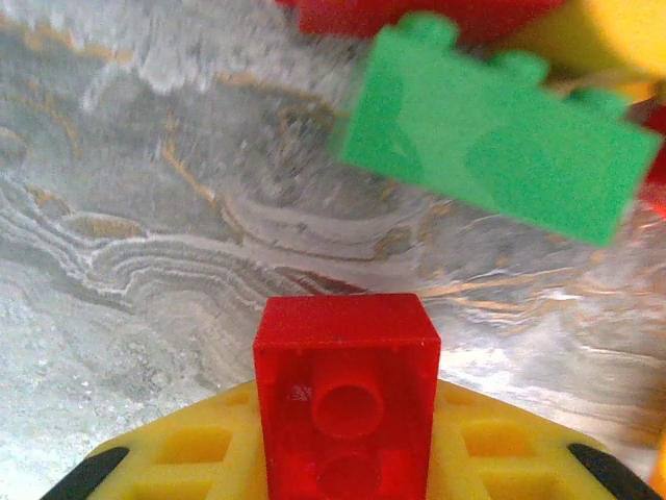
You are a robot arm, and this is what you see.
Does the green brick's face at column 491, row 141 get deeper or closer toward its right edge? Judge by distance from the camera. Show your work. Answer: Normal (right, down, forward): [0.08, 0.28, -0.96]
Result: Deeper
